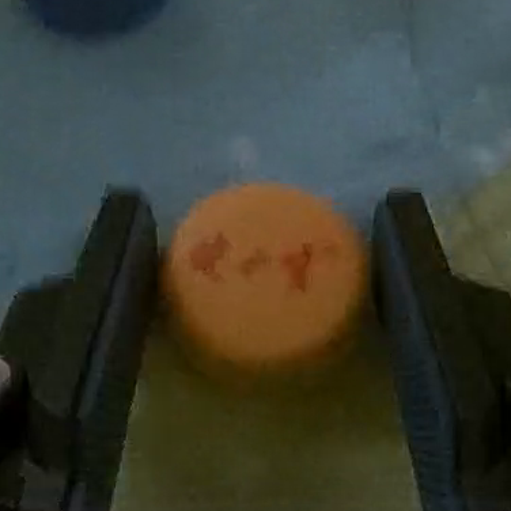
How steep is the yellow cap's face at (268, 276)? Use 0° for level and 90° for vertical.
3 degrees
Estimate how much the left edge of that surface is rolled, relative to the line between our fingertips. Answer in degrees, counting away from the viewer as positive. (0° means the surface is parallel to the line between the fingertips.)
-1
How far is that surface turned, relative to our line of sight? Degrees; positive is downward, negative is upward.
-24
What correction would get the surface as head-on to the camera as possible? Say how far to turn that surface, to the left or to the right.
turn it 2 degrees left
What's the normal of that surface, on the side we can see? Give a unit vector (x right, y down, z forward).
[0.01, -0.43, -0.90]
